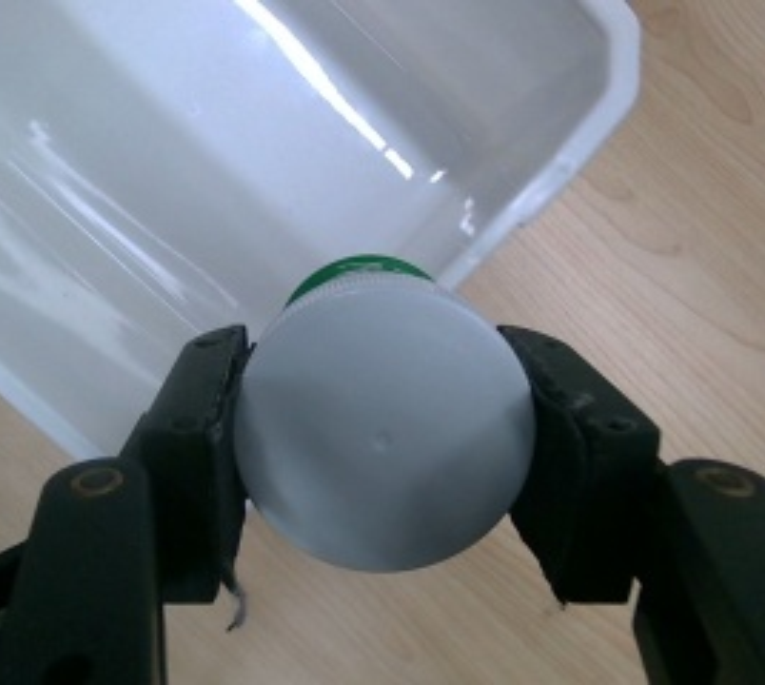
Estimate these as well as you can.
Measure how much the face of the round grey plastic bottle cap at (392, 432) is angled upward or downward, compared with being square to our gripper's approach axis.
Up by 11 deg
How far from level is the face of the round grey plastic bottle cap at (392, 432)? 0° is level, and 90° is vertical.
3 deg
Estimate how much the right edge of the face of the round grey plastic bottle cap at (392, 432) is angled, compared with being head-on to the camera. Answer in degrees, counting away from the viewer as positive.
5
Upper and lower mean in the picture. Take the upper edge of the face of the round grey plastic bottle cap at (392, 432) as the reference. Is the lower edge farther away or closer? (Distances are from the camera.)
Farther away
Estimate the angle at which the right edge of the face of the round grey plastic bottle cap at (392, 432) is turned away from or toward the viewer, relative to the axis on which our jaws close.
Toward by 2 deg
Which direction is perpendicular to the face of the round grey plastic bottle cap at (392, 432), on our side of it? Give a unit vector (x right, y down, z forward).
[0.07, 0.13, -0.99]
